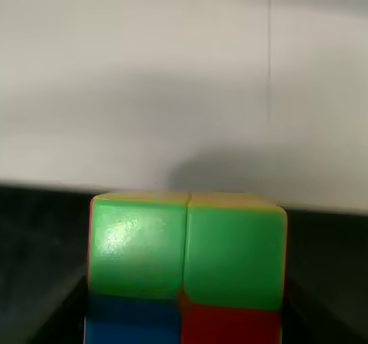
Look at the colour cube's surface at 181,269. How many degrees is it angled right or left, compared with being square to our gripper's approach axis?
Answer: left by 5 deg
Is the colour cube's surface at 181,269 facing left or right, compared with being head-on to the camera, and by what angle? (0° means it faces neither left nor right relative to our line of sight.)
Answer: left by 5 deg
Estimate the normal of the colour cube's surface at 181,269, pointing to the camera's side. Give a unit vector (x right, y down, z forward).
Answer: [-0.07, -0.06, -1.00]
